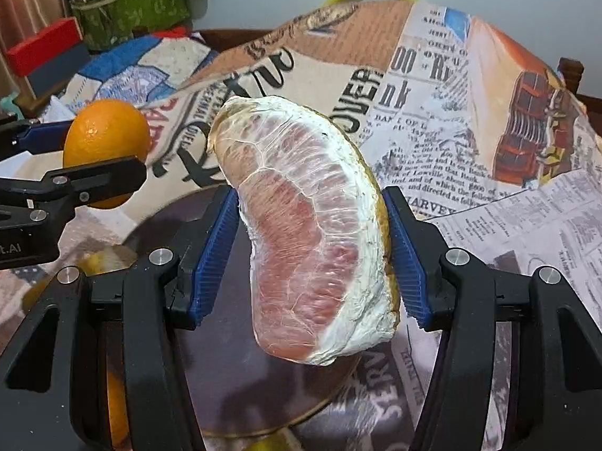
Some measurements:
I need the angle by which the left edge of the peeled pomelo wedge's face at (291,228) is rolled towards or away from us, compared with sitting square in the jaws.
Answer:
away from us by 26°
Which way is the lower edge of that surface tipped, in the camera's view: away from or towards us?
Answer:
towards us
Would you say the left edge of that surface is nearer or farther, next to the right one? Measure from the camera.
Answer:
farther
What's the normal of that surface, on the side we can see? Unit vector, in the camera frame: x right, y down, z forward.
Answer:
[-0.44, -0.18, -0.88]
